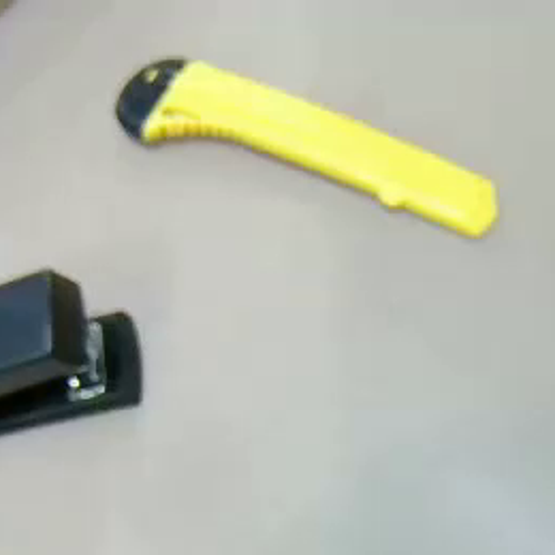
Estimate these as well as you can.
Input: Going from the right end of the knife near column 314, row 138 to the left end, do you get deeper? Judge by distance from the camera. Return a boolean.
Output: True
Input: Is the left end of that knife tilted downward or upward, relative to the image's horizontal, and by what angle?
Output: Up by 20°
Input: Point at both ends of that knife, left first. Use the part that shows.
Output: column 126, row 76 and column 499, row 214
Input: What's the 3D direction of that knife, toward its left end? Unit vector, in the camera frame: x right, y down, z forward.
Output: x=-0.91, y=-0.38, z=0.19
